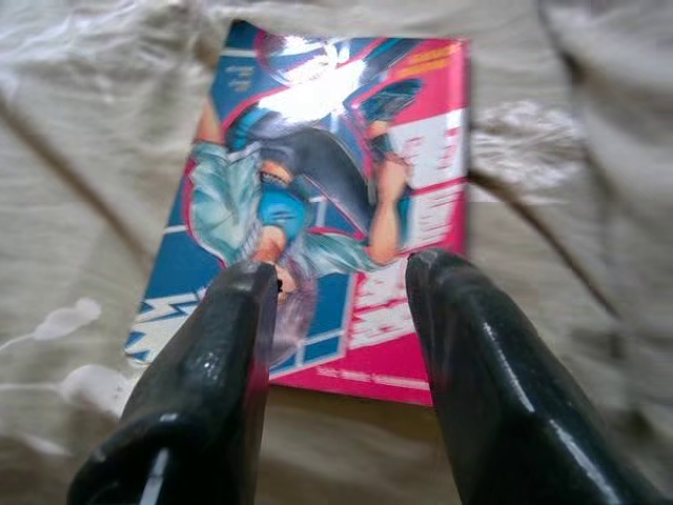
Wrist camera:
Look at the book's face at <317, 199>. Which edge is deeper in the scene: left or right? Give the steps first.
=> Normal (right, down, forward): (-0.11, -0.37, -0.92)
Result: left
